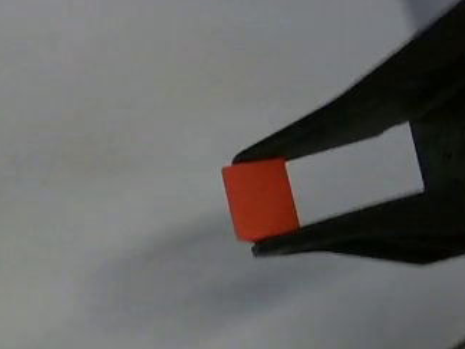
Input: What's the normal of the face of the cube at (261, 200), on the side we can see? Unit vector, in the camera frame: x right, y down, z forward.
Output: [0.29, -0.32, -0.90]
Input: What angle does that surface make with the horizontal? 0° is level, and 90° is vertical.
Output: 25 deg.
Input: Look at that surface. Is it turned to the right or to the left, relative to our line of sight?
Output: To the right.
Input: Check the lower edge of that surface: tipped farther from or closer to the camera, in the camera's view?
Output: Closer to the camera.
